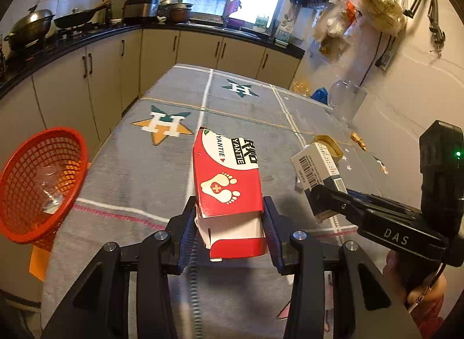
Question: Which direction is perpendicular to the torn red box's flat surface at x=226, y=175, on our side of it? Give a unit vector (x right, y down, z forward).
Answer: (0.22, -0.56, -0.79)

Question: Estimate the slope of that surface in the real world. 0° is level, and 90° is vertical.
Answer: 7°

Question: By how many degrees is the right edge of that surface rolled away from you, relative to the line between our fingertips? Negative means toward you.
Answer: 12

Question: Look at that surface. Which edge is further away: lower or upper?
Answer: the upper edge

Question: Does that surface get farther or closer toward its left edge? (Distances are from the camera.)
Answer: closer

